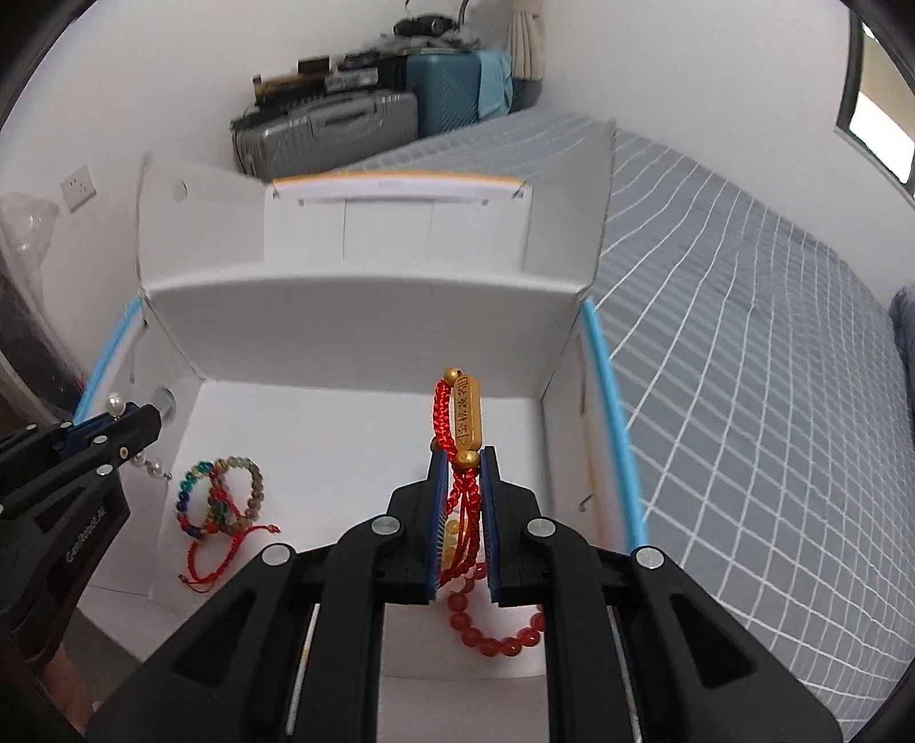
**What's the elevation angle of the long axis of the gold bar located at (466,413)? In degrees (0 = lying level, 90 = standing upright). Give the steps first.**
Ends: upper (465,375); lower (467,451)
Axis, lower to upper (right, down, forward): x=0.00, y=-0.79, z=0.62
Up: x=0.06, y=-0.61, z=-0.79
Result: 0°

